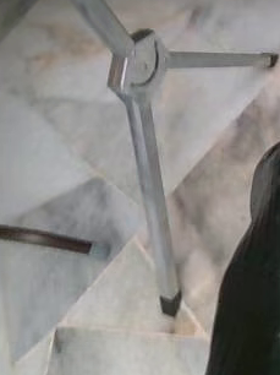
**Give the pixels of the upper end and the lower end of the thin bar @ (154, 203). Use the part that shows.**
(136, 95) and (173, 315)

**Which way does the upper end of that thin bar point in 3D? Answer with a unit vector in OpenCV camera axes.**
(-0.15, -0.76, -0.63)

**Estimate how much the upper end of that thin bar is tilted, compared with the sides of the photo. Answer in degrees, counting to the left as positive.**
10

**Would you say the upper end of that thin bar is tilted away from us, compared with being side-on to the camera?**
no

